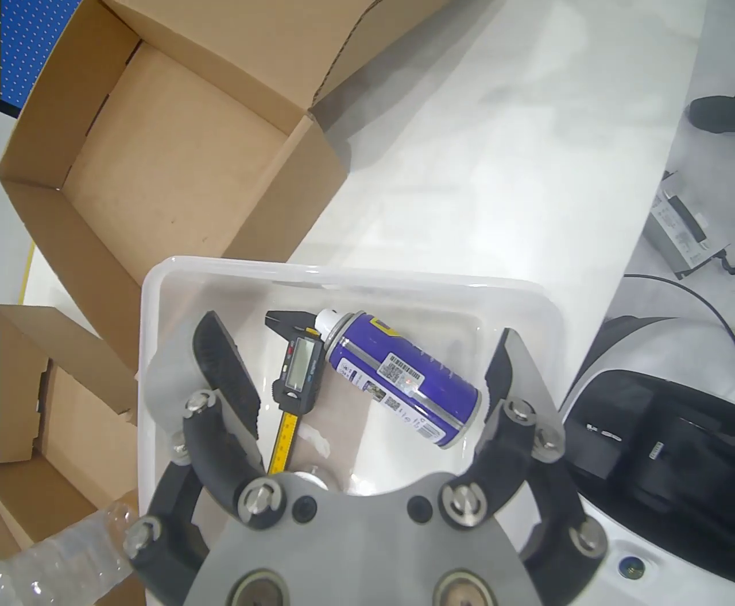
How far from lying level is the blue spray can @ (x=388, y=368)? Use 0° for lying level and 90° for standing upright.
2°.

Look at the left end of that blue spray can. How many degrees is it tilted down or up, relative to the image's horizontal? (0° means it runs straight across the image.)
Up by 37°.

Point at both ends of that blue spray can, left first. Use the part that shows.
(x=317, y=314) and (x=468, y=429)

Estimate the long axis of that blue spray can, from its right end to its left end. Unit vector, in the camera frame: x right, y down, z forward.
[-0.79, -0.56, 0.24]

